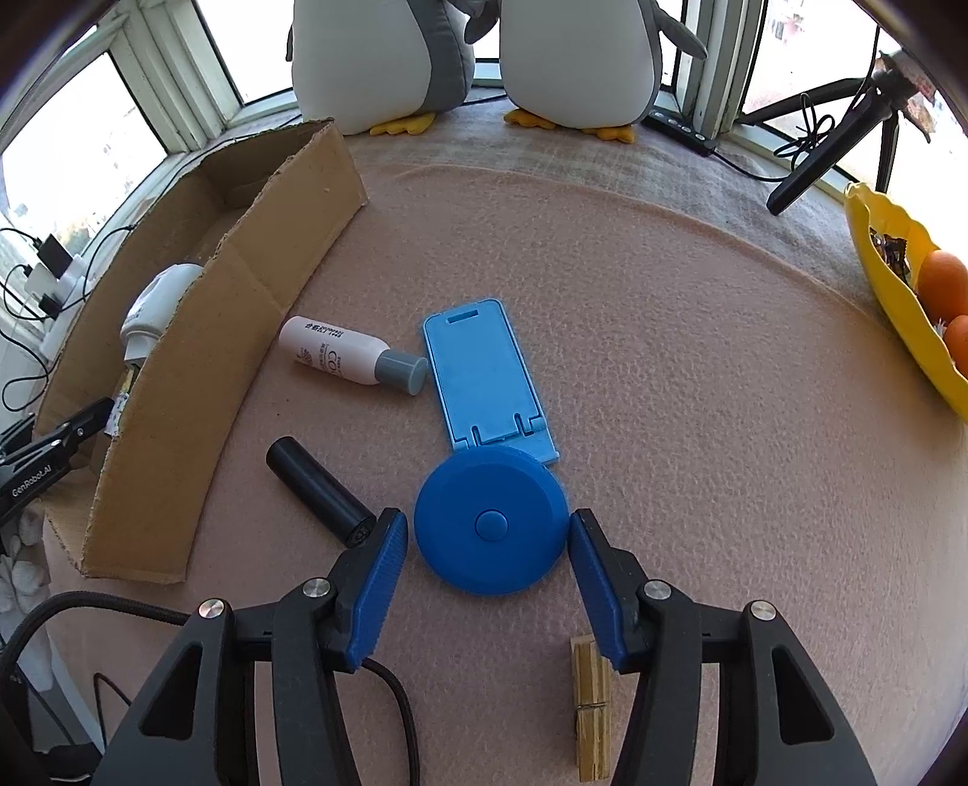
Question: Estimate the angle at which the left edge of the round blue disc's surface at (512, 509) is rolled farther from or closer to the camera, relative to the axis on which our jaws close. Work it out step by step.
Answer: Normal (right, down, forward): (-0.05, -0.17, -0.98)
Line between the fingertips: (1.00, 0.00, 0.00)
Result: 3 degrees farther.

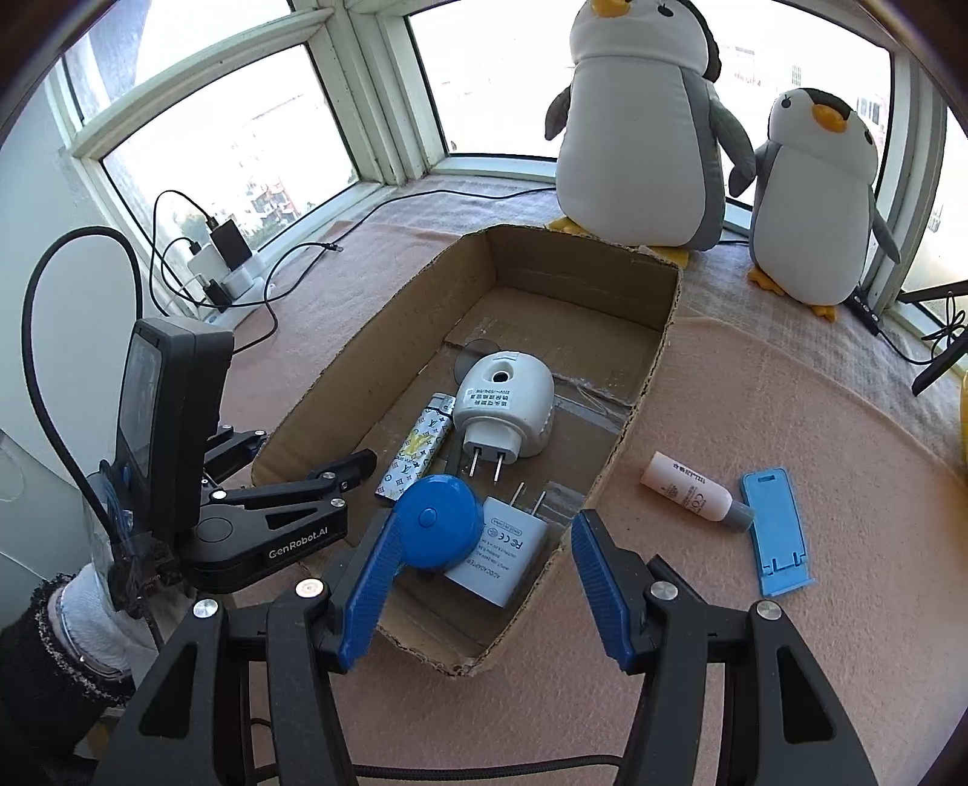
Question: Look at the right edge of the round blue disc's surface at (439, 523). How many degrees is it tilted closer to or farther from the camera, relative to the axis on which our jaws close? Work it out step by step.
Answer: Normal (right, down, forward): (-0.36, -0.60, -0.71)
Line between the fingertips: (1.00, 0.00, 0.00)
Result: 21 degrees closer.

